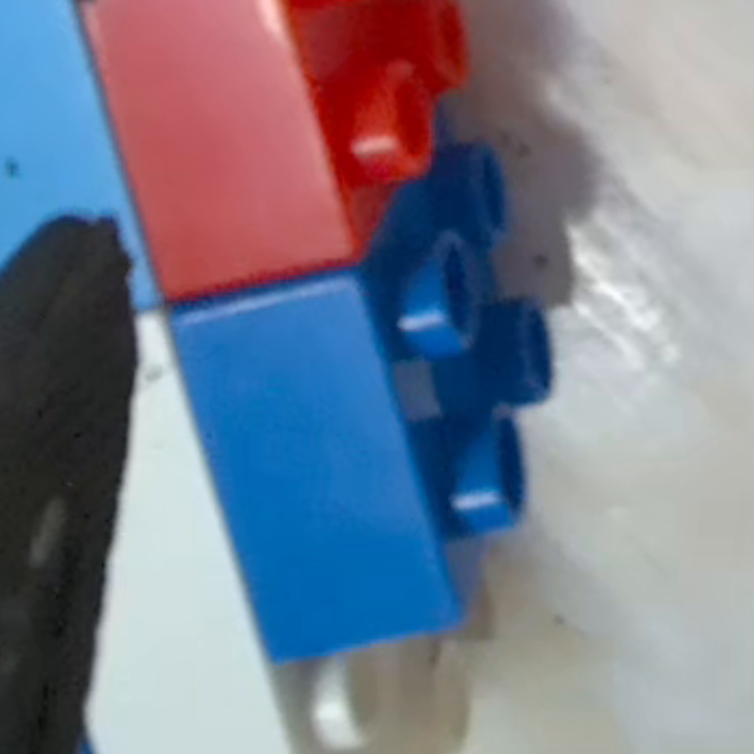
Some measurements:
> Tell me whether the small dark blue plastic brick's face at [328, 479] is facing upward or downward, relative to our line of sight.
down
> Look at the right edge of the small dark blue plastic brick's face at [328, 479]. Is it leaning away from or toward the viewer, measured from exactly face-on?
toward
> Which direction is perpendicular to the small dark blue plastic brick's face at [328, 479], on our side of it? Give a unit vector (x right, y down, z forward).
x=-0.28, y=0.54, z=-0.79
